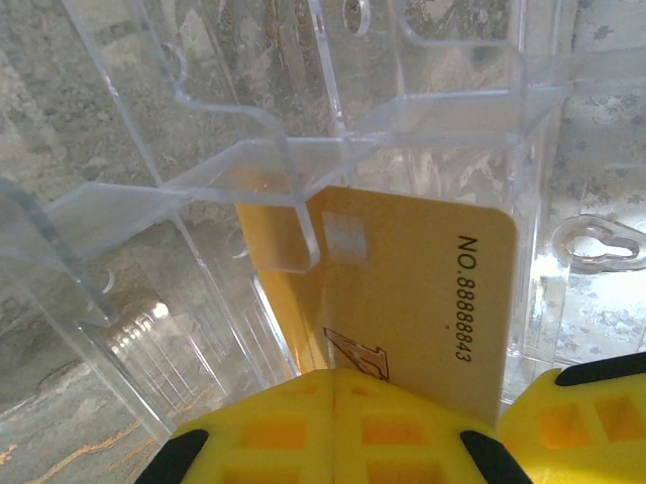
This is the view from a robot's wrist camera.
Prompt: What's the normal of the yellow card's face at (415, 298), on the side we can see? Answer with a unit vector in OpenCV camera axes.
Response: x=-0.61, y=0.29, z=-0.74

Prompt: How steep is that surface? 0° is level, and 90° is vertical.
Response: 86°

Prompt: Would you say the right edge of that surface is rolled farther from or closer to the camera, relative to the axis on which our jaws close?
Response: closer

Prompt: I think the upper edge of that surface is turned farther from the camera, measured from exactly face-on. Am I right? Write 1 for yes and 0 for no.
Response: 0

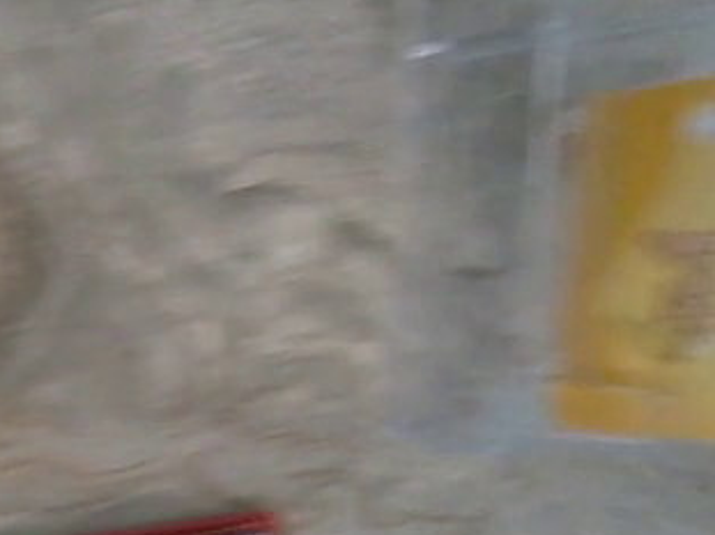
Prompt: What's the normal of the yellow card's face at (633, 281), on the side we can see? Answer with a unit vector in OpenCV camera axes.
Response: x=-0.48, y=-0.03, z=-0.88

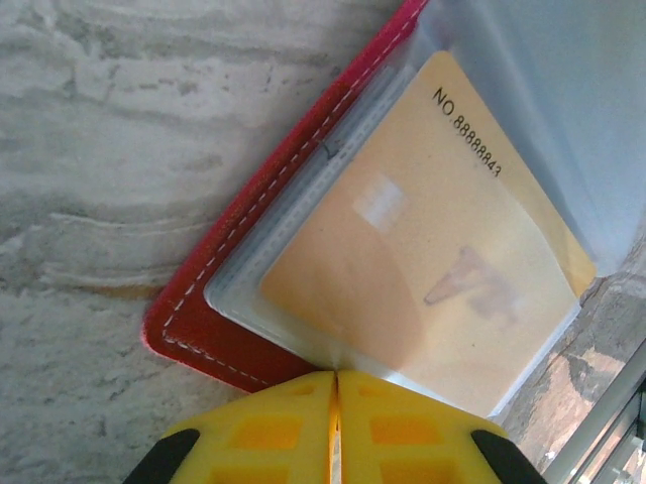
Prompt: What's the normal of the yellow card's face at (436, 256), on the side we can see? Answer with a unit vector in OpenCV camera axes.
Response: x=0.40, y=0.25, z=-0.88

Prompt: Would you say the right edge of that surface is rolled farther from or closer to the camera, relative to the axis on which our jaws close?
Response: farther

